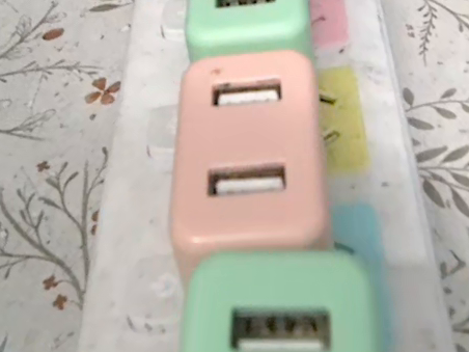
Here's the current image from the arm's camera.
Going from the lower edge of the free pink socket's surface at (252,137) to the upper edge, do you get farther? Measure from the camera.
Yes.

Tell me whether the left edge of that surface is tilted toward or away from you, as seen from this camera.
Away from me.

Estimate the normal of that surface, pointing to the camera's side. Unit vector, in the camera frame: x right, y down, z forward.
[-0.14, -0.58, -0.80]

